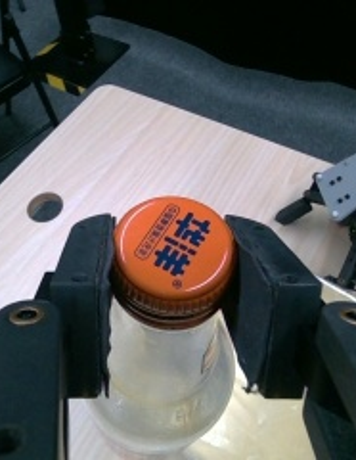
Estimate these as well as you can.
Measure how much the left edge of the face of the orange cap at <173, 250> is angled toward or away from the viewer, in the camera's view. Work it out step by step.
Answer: Normal (right, down, forward): [0.07, -0.60, -0.80]
Result: Toward by 4°
